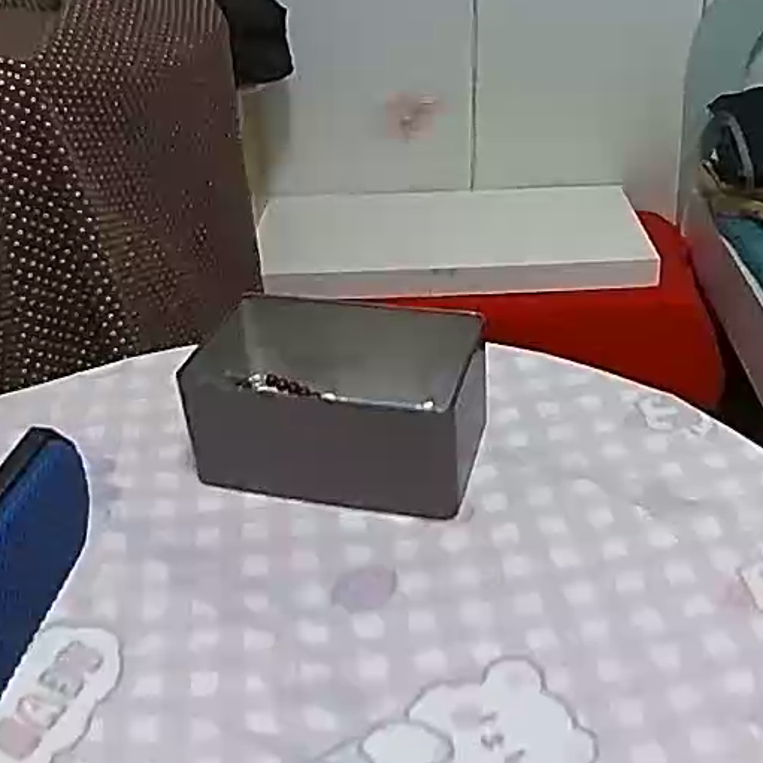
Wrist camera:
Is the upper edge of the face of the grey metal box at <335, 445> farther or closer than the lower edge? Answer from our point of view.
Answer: closer
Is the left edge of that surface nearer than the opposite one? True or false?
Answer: false
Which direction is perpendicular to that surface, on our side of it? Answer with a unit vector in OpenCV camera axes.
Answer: (-0.26, 0.54, -0.80)
